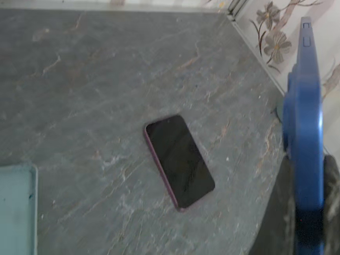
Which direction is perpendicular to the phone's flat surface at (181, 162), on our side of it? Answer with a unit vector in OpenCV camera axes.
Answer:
[0.36, -0.50, -0.79]
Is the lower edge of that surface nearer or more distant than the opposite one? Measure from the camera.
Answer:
nearer
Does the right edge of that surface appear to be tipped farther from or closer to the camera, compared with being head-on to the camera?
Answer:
farther
